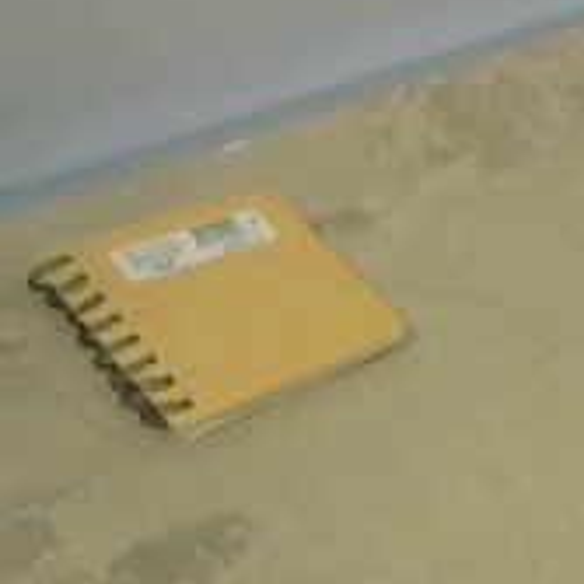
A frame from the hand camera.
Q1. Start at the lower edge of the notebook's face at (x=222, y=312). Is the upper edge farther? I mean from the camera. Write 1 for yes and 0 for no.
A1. 1

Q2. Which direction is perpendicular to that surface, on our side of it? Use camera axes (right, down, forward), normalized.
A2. [-0.07, -0.73, -0.68]

